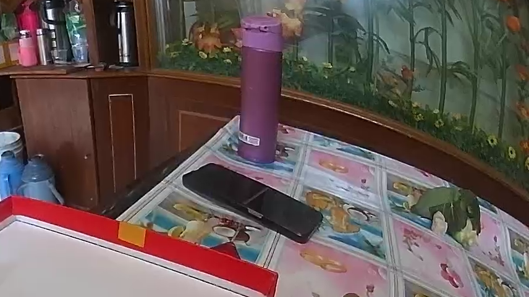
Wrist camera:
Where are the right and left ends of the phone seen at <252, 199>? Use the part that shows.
<317, 233> and <185, 169>

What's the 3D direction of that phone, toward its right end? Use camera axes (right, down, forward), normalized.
(0.89, 0.30, -0.35)

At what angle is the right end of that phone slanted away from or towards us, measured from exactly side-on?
20° towards

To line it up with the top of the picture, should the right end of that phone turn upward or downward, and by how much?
turn it 26° up

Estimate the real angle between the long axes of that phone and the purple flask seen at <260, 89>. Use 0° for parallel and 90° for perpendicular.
87°

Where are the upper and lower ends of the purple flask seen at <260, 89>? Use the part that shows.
<259, 15> and <255, 163>

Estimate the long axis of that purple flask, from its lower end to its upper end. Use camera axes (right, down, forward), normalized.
(0.14, -0.95, -0.29)

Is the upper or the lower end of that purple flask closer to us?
upper

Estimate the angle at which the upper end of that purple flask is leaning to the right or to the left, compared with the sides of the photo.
2° right

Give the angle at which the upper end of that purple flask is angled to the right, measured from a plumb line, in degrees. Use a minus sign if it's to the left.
-2

